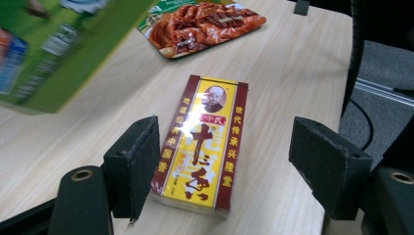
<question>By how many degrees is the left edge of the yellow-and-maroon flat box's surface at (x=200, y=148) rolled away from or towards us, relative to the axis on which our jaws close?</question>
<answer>towards us by 1°</answer>
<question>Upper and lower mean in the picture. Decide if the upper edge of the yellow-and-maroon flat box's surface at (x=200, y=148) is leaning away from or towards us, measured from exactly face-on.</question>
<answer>away from us</answer>
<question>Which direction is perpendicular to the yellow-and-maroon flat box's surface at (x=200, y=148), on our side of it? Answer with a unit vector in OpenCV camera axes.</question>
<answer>(0.01, -0.59, -0.81)</answer>
